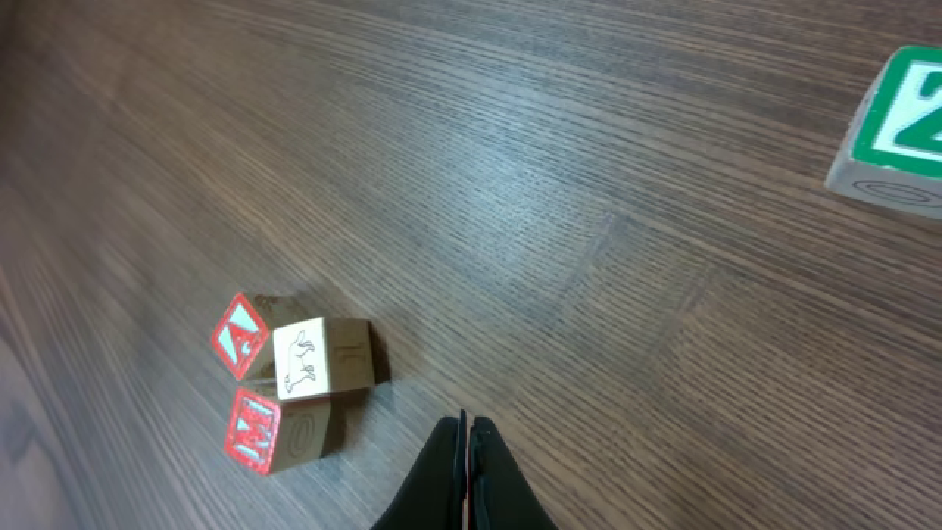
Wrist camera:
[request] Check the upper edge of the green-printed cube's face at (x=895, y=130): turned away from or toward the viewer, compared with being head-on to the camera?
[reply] Away
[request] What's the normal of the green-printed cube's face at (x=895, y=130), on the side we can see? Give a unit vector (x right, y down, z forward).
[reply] [-0.46, -0.12, -0.88]
